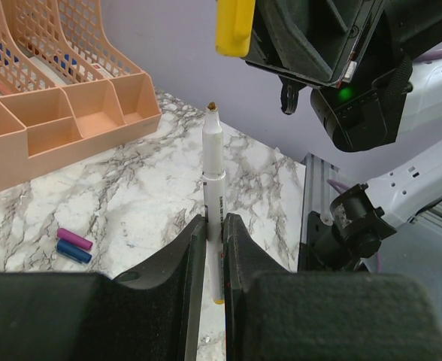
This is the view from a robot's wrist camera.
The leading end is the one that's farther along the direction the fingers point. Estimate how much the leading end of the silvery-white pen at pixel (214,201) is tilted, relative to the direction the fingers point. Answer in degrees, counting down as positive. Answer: -65
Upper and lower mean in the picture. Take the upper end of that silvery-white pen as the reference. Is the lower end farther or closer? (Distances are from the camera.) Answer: Farther
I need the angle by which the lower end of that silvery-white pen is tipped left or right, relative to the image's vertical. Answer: Right by 1 deg
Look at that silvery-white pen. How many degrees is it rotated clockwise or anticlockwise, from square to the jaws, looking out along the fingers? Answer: 0 deg
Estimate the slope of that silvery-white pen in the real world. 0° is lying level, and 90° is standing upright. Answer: 60 deg
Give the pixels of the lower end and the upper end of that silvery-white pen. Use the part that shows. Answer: (217,304) and (212,102)
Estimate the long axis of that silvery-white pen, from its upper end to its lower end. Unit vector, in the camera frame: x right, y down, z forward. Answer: (0.01, 0.91, 0.41)
